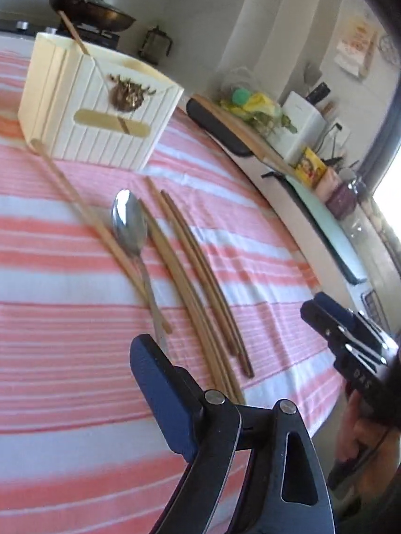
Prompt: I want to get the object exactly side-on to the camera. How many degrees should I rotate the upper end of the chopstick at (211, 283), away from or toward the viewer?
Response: Turn it 24 degrees toward the viewer

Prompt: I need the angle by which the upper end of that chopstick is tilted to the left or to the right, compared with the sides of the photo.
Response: 24 degrees to the left

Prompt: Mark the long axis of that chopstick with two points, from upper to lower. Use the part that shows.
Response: (162, 191) and (246, 381)

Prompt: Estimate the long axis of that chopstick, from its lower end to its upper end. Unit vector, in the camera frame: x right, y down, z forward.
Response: [-0.41, -0.81, 0.42]

